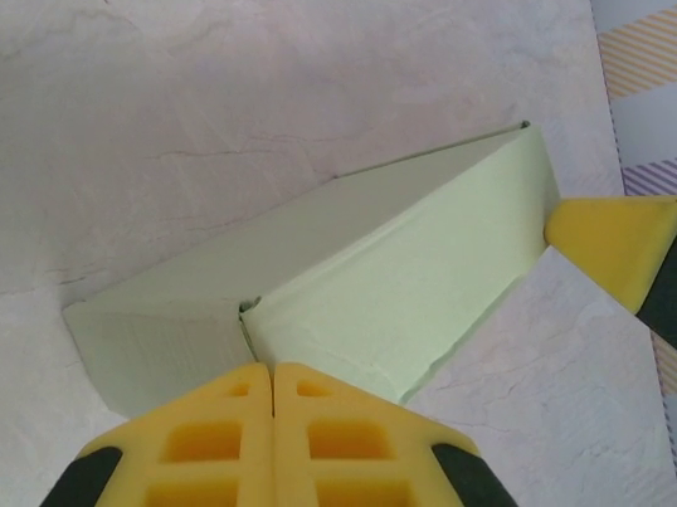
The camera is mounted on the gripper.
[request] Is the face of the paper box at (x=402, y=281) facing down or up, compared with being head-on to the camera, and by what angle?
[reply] up by 3 deg
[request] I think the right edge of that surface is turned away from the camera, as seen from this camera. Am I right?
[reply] yes
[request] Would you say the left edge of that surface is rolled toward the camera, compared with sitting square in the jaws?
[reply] yes
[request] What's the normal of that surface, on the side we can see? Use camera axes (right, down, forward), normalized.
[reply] [0.69, -0.07, -0.72]
